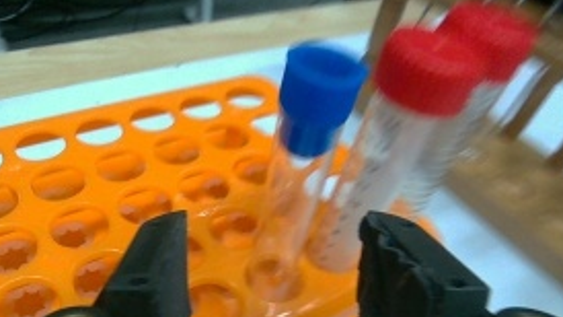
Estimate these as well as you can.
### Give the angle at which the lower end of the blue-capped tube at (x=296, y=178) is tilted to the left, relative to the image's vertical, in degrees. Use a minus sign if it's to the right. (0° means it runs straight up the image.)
14

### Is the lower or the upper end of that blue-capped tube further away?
lower

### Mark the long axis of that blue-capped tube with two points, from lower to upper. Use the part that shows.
(x=267, y=299) and (x=328, y=46)

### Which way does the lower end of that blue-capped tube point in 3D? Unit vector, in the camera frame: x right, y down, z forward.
[-0.14, 0.74, 0.66]

